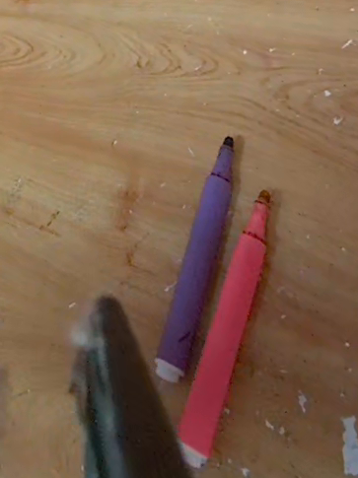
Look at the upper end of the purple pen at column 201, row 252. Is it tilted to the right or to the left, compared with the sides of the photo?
to the right
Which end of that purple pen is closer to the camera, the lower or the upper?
the lower end
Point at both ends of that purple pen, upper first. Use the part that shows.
column 231, row 136 and column 168, row 381
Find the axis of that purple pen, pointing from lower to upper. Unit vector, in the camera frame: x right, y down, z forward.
[0.31, -0.91, 0.27]
